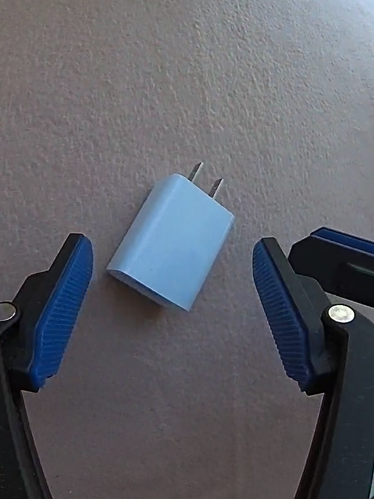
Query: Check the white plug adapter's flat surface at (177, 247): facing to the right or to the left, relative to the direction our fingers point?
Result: Right
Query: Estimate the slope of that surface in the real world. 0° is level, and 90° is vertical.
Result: 2°
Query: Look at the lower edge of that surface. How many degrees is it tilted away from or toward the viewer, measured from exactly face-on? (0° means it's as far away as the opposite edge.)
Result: 6° toward
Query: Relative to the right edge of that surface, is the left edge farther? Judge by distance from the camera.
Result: No
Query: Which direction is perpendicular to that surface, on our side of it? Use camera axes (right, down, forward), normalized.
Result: x=0.48, y=-0.09, z=-0.87
